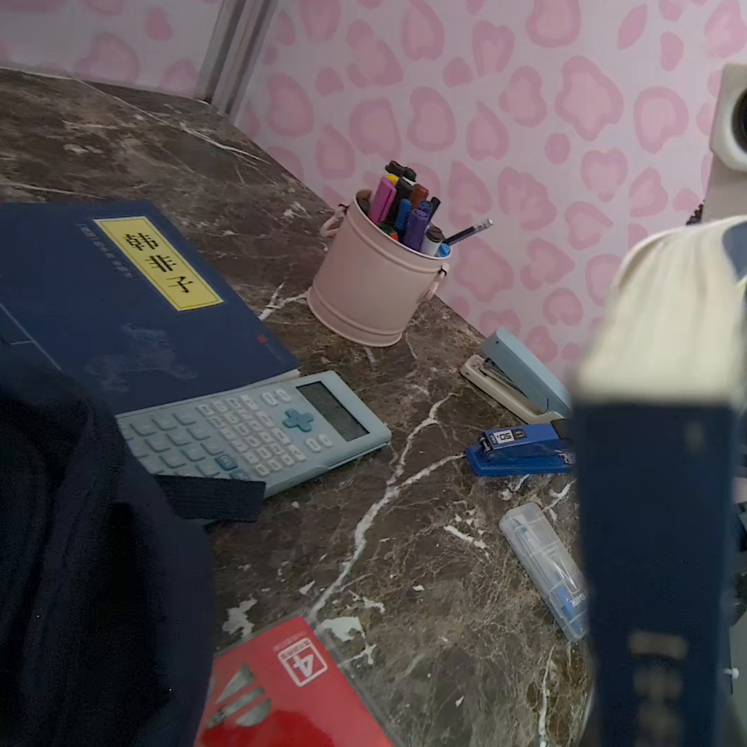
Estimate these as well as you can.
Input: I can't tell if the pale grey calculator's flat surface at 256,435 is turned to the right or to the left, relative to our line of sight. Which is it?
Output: right
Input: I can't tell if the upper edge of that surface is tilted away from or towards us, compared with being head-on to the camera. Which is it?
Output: away
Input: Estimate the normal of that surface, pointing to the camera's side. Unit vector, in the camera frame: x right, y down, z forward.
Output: x=0.37, y=-0.72, z=-0.59
